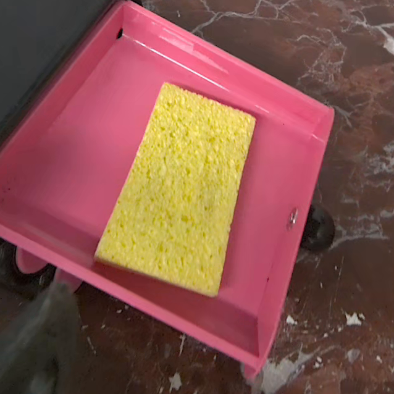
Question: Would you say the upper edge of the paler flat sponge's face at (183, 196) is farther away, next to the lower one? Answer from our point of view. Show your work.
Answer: Normal (right, down, forward): [0.18, -0.30, -0.94]
Result: yes

